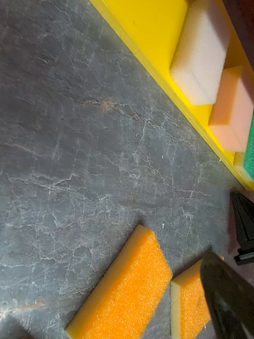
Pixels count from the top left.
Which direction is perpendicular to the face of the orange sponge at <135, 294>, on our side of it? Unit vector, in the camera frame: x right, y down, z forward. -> (0.73, 0.09, -0.67)
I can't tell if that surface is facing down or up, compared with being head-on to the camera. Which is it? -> down
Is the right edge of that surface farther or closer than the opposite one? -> farther
